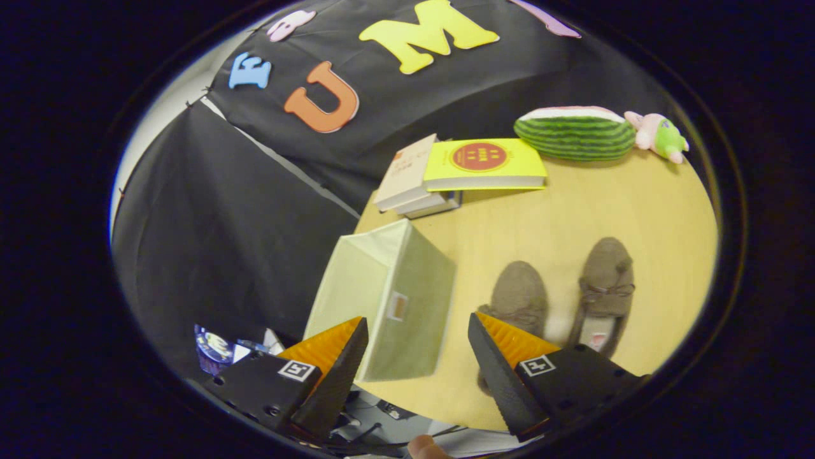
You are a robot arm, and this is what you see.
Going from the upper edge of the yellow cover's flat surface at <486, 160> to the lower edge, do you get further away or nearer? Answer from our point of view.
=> Nearer.
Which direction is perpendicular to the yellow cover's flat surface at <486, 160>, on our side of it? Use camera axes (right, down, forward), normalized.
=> [-0.31, -0.58, -0.75]
